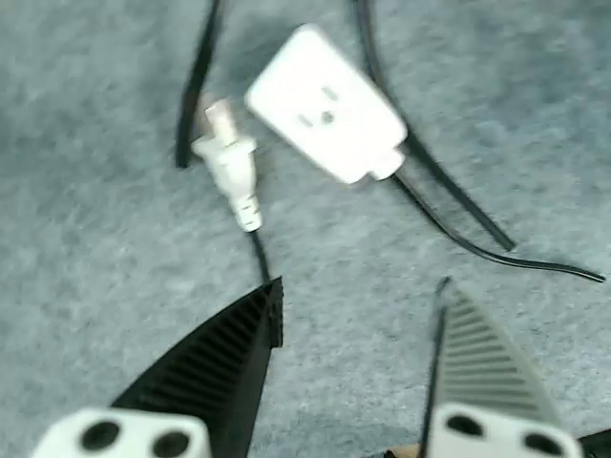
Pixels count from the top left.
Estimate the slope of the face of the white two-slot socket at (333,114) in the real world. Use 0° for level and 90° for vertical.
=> 4°.
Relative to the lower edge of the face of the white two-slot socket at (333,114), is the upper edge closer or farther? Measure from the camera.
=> Closer.
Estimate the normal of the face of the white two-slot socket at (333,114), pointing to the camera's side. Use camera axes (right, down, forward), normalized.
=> x=0.02, y=0.55, z=-0.83
